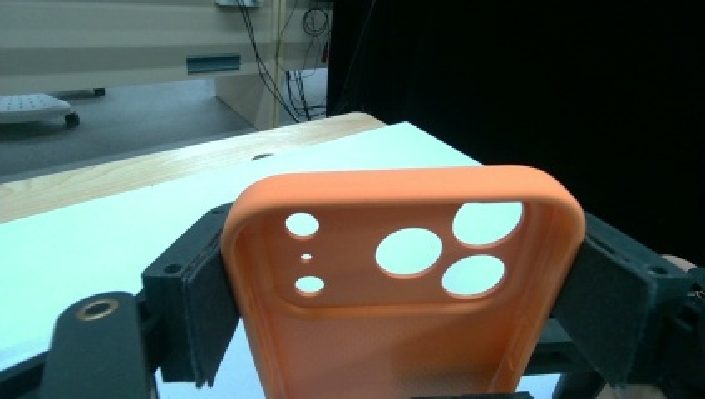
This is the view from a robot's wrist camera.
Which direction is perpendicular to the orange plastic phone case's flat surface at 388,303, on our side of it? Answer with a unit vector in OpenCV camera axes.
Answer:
[0.01, 0.47, -0.88]
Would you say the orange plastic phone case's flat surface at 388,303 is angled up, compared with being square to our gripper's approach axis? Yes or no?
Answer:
no
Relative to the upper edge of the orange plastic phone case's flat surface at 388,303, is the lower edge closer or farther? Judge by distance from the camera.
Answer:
farther
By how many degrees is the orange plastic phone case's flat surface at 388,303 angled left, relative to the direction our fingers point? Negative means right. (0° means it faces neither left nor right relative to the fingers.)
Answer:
-1
